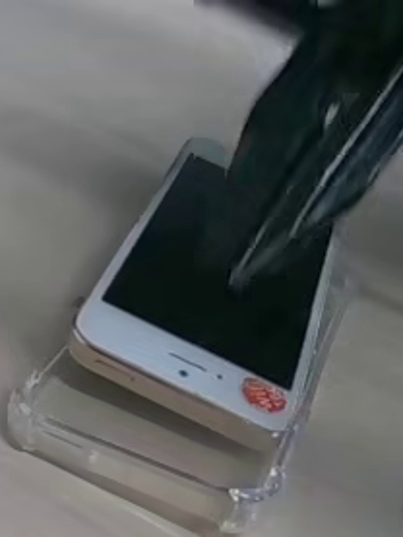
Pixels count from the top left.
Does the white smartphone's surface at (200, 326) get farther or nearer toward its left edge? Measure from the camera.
nearer
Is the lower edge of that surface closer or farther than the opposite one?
closer
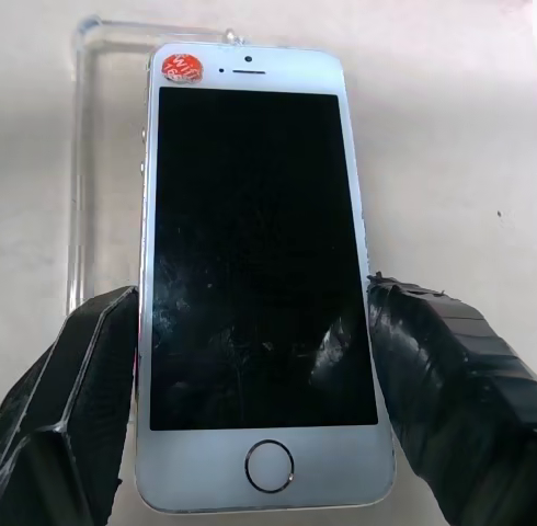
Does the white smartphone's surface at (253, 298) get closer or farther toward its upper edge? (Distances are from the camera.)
farther
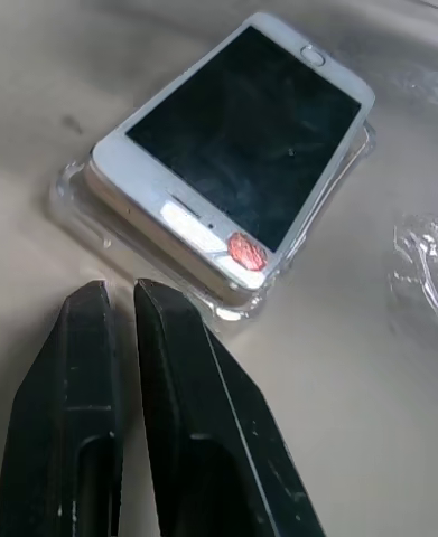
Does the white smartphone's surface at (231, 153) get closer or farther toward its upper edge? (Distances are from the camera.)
farther
